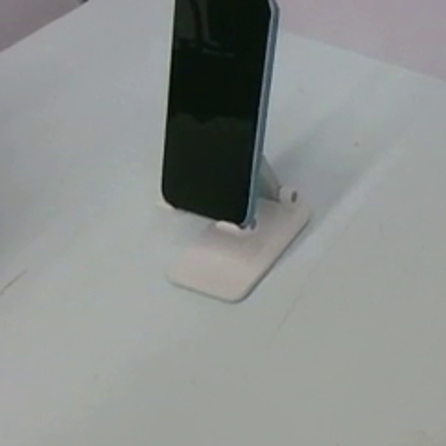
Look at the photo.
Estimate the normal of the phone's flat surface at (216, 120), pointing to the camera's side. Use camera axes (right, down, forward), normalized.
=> (-0.59, 0.03, -0.81)
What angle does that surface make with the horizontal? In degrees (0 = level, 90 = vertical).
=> 52 deg
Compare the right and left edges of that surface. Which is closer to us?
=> Right
